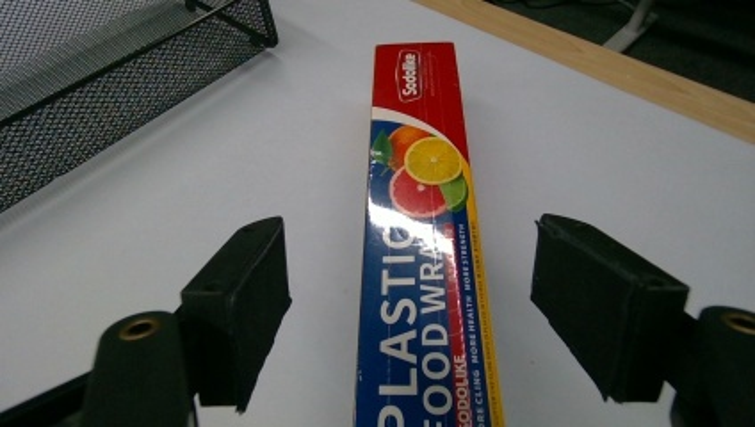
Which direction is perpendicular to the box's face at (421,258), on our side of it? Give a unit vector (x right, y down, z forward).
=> (-0.06, -0.55, -0.83)
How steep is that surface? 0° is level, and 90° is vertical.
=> 2°
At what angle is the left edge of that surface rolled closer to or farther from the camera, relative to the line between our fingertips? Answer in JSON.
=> {"direction": "farther", "degrees": 4}
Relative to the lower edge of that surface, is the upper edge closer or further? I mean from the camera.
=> Further
